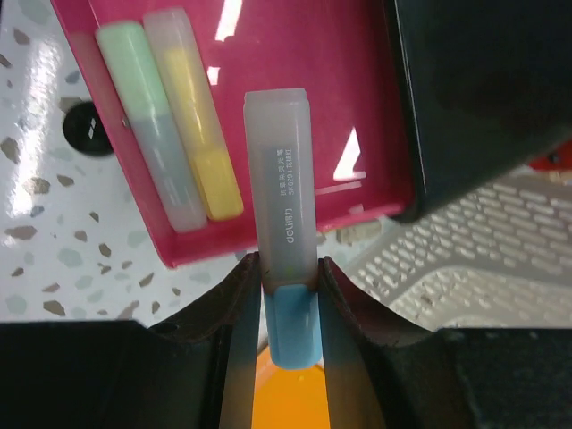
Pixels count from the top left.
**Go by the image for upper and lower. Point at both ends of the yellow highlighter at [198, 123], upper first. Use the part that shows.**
[164, 10] and [226, 219]

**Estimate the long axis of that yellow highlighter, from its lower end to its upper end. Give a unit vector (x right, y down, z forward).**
x=-0.21, y=-0.91, z=-0.37

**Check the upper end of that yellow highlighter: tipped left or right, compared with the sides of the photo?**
left

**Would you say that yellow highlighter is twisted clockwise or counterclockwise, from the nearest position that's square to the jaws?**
counterclockwise

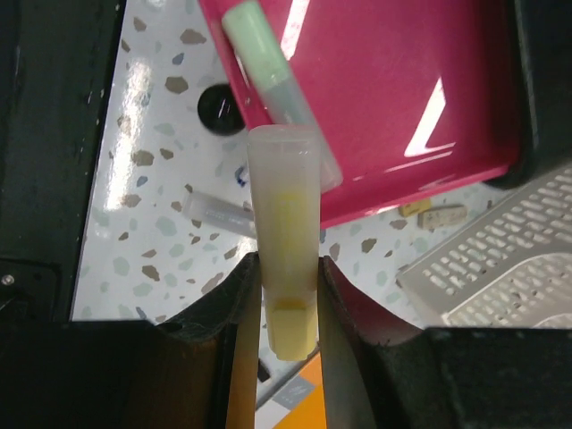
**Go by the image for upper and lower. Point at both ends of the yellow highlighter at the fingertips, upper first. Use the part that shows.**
[283, 124] and [293, 360]

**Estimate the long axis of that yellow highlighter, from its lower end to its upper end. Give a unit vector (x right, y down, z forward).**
x=-0.04, y=-0.87, z=-0.50

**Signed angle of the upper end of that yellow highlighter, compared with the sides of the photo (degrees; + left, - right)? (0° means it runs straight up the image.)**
2

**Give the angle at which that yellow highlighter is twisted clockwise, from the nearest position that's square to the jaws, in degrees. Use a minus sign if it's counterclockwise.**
-2

